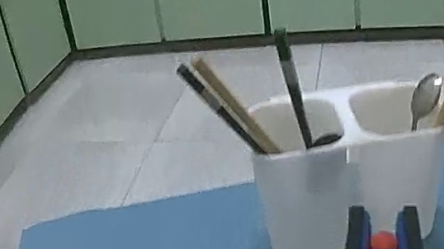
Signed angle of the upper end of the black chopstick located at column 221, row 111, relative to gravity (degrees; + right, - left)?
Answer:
-24
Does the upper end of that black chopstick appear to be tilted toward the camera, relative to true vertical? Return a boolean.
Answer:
true
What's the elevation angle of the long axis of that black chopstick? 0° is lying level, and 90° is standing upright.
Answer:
60°
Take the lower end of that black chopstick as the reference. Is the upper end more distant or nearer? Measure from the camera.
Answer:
nearer
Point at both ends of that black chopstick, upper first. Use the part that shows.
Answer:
column 178, row 65 and column 264, row 155
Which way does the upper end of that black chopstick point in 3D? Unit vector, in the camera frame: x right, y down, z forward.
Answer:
(-0.50, -0.49, -0.72)
